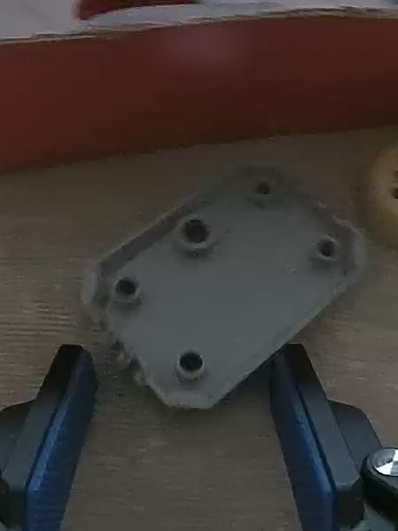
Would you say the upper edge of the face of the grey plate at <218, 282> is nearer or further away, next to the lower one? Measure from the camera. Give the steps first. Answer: Normal (right, down, forward): (0.05, -0.46, -0.89)
Result: Further away.
